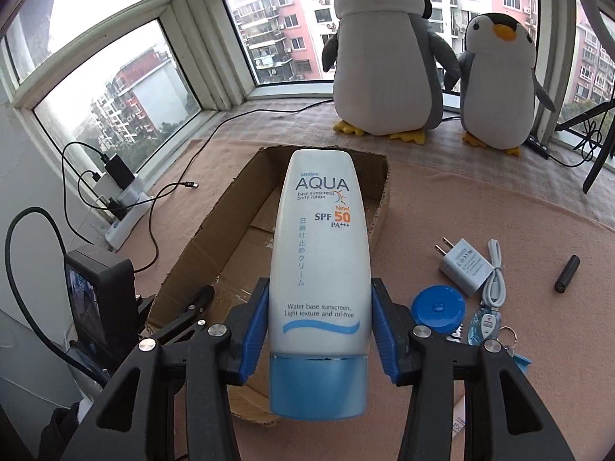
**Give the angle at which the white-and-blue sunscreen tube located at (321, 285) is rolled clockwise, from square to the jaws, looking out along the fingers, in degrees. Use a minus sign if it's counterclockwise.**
0

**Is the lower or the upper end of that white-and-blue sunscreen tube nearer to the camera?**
The lower end

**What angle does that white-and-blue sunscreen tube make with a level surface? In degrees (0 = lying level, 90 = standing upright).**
11°

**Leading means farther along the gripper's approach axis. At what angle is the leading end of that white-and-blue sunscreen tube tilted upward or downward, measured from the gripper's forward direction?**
50° upward

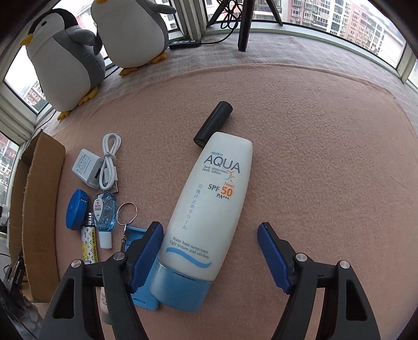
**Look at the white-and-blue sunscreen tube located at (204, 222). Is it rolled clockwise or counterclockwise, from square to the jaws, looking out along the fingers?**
Clockwise

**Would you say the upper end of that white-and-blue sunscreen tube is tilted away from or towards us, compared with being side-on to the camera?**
Away from us

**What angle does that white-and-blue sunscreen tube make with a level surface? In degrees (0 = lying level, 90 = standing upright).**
5°

